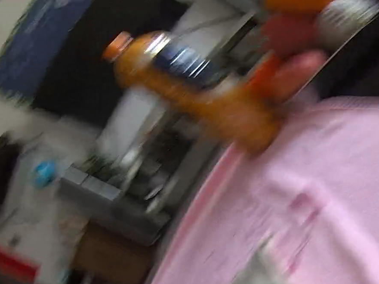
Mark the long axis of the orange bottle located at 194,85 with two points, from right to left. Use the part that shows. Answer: 272,140 and 113,39
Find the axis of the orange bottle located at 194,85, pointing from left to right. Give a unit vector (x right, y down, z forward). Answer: [0.83, 0.54, 0.10]
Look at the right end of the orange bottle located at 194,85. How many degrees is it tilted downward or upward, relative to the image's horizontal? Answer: 33 deg down.
